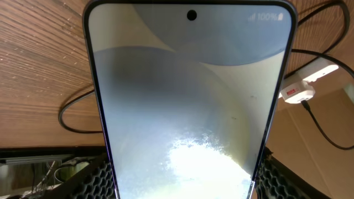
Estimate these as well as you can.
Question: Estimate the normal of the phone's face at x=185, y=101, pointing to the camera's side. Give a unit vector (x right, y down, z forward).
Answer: x=0.01, y=0.39, z=-0.92

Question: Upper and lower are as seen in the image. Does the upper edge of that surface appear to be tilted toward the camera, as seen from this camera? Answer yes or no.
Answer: yes

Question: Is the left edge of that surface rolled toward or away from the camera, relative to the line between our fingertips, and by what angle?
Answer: toward the camera by 1°

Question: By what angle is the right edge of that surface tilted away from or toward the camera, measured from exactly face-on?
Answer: away from the camera by 3°

